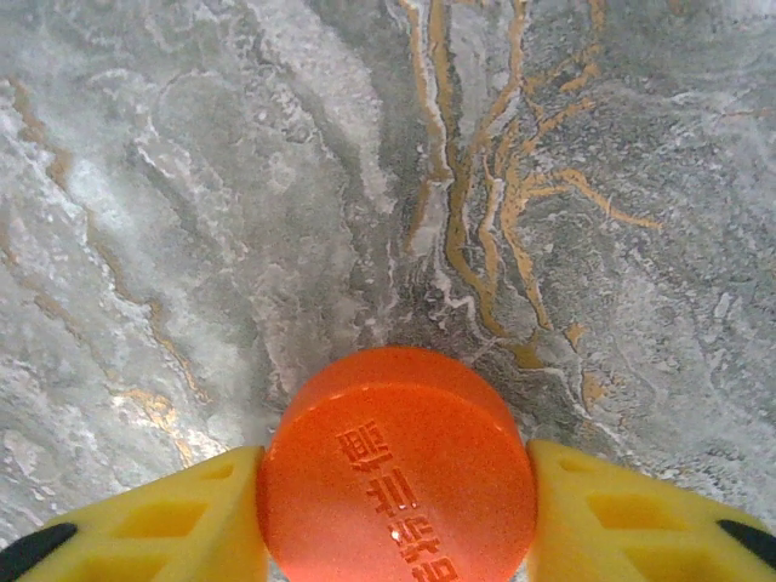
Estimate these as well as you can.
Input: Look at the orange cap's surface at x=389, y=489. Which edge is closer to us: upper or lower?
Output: Upper.
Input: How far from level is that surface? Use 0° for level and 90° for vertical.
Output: 1°.
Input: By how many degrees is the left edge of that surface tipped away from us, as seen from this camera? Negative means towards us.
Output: 3
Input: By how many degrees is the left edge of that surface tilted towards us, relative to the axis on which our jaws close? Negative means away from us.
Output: -3
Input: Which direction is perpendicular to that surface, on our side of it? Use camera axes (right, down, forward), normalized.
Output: [-0.05, 0.22, -0.97]
